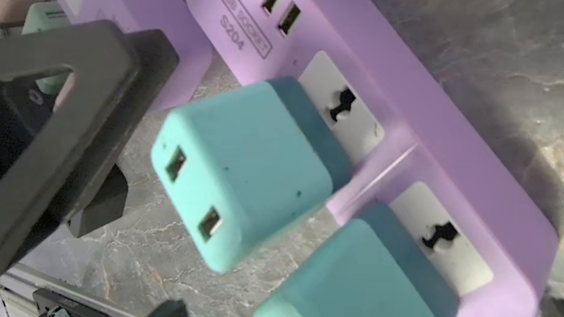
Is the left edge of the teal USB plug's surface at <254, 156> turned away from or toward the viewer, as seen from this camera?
Toward the viewer
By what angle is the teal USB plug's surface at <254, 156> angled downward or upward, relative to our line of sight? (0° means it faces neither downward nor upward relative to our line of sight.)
26° upward
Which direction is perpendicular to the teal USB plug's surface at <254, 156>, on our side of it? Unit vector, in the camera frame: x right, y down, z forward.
x=0.40, y=-0.41, z=-0.82
